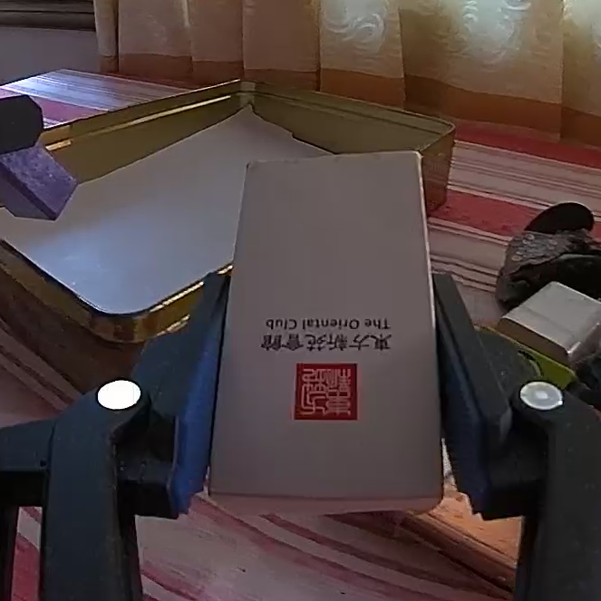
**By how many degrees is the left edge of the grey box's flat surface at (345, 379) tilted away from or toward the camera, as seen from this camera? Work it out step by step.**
Normal (right, down, forward): (-0.10, -0.42, -0.90)
Result: 2 degrees away from the camera

